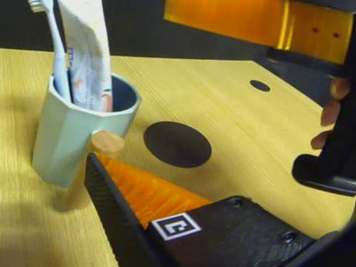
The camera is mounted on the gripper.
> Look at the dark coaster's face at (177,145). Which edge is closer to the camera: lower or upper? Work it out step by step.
Normal (right, down, forward): [0.40, -0.70, -0.59]
Result: The lower edge
